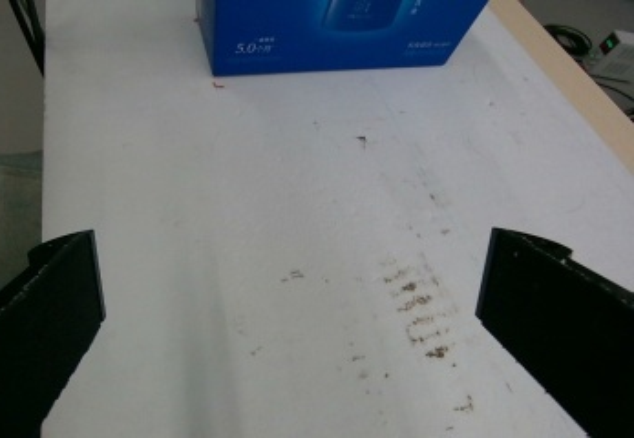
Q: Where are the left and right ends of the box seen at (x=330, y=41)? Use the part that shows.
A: (x=199, y=45) and (x=478, y=37)
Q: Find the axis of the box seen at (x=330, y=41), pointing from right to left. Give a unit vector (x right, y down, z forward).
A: x=-0.92, y=0.12, z=-0.38
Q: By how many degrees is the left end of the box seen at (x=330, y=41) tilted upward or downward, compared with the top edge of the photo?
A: Downward by 2 deg.
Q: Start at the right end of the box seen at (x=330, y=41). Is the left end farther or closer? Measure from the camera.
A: Closer.
